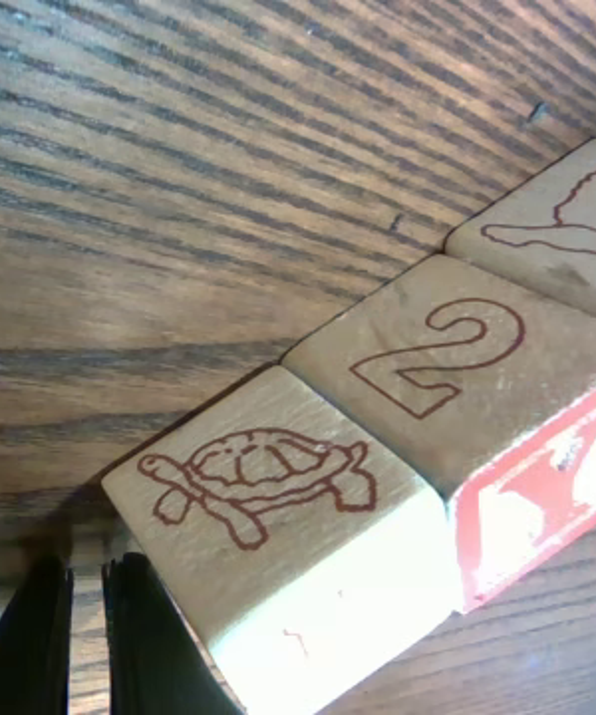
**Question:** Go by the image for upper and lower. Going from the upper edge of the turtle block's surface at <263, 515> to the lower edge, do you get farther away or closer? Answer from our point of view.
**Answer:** Closer.

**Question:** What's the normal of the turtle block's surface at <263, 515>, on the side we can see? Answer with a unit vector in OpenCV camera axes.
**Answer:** (-0.13, -0.68, -0.72)

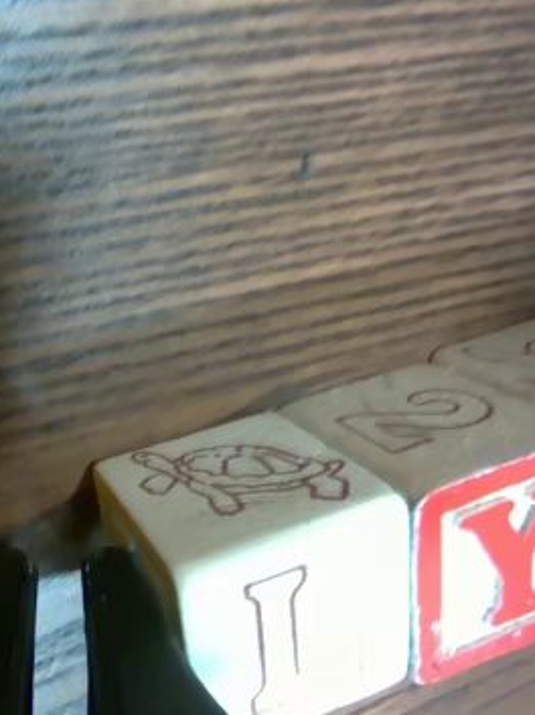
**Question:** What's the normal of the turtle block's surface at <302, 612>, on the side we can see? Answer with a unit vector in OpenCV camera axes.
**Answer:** (0.49, 0.23, -0.84)

